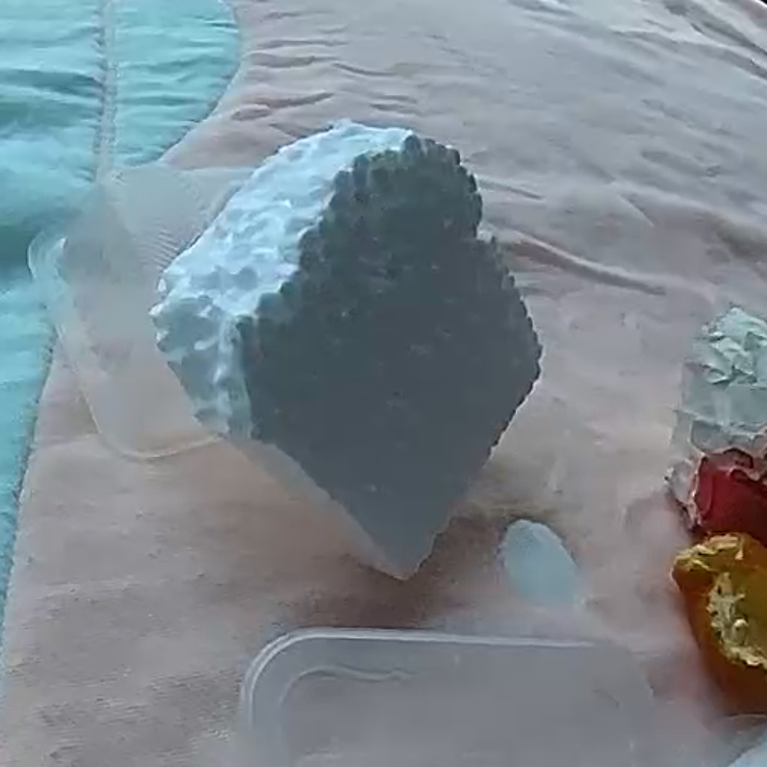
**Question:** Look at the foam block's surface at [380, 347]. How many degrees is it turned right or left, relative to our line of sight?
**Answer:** right by 46°

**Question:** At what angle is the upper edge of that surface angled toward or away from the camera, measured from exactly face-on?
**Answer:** toward by 6°

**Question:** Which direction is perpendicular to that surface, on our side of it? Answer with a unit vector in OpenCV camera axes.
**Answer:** [0.71, 0.10, -0.69]

